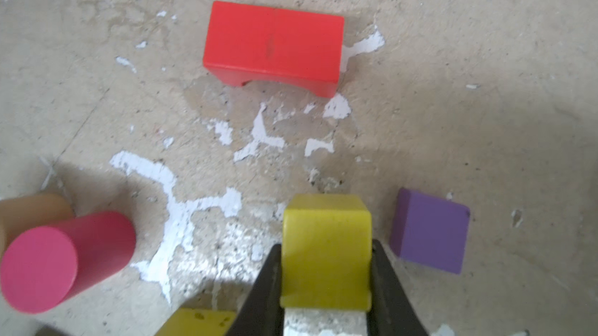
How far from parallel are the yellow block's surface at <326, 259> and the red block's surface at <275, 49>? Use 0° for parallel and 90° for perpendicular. 4 degrees
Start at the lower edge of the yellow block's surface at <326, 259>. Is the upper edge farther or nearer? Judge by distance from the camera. nearer
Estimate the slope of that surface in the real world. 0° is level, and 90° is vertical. 5 degrees
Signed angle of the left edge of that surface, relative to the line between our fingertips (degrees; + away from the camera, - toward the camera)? 3
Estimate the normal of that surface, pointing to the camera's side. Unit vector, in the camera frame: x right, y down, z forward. [-0.13, 0.08, -0.99]
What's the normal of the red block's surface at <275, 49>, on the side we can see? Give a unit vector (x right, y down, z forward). [-0.06, 0.06, -1.00]
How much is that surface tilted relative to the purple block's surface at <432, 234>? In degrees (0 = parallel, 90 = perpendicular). 1 degree
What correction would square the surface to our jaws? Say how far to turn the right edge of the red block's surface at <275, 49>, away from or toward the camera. turn it 1 degree toward the camera
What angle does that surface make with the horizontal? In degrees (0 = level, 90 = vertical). 1 degree
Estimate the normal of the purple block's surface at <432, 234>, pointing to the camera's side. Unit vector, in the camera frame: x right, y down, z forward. [-0.07, 0.05, -1.00]
